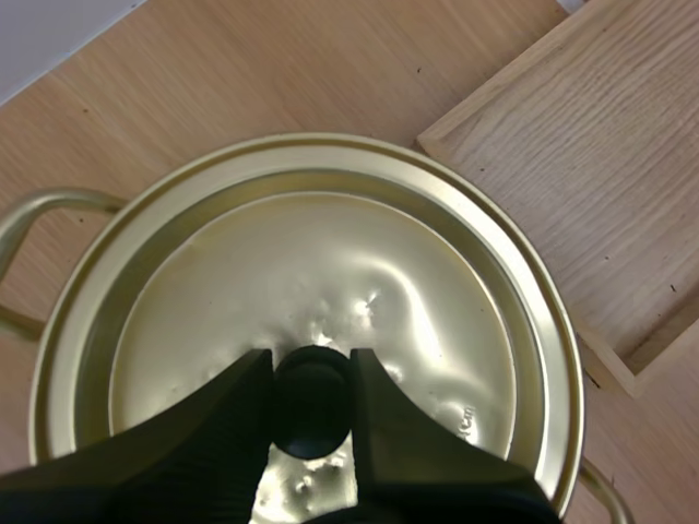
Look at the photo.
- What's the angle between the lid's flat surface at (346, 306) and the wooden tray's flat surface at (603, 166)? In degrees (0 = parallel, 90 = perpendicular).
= 4°.
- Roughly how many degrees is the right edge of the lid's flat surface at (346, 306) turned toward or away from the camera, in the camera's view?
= 1° toward.
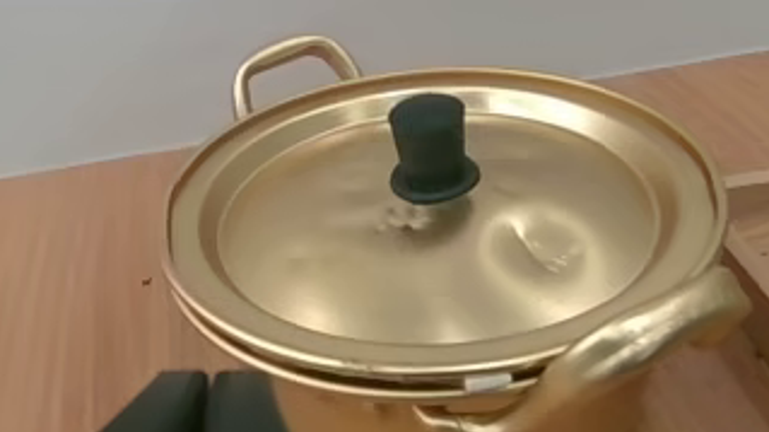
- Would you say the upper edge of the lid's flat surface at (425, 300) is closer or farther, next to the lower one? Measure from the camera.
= Farther.
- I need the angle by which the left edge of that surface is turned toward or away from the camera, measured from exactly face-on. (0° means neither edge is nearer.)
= 6° away.
